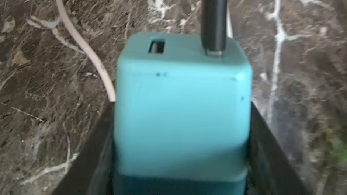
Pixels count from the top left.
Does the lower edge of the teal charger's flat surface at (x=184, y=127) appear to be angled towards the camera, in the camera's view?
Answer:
No
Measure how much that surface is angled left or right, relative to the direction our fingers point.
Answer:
Left by 1°
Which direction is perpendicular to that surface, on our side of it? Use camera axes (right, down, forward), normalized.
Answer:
[-0.02, 0.50, -0.87]
